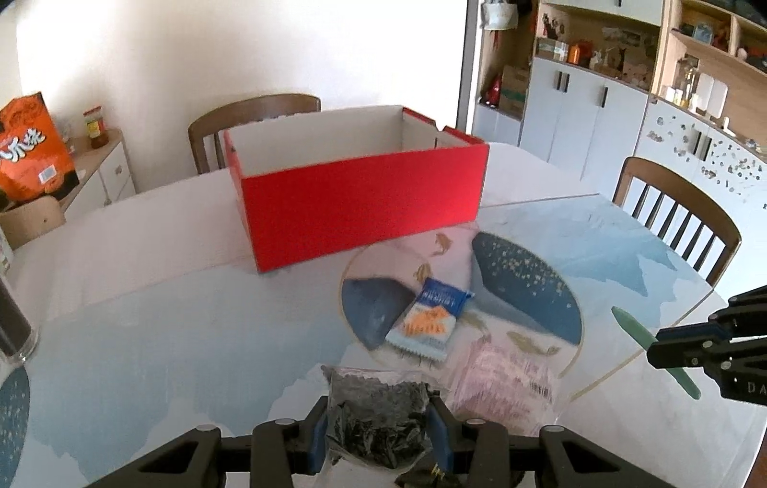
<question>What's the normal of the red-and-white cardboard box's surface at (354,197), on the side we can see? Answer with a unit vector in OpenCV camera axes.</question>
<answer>x=0.44, y=0.55, z=-0.71</answer>
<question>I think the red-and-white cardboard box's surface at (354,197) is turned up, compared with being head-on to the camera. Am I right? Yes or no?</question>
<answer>no</answer>
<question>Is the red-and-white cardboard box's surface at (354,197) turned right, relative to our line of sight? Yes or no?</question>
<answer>yes</answer>
